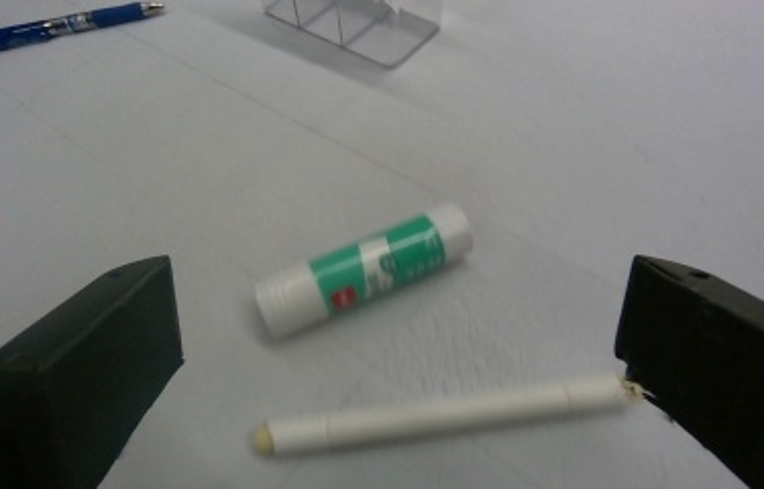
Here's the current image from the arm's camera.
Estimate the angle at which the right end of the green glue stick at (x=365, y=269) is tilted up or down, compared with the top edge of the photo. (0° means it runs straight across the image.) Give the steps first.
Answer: Ends: right (x=469, y=225); left (x=261, y=313)
Result: 23 deg up.
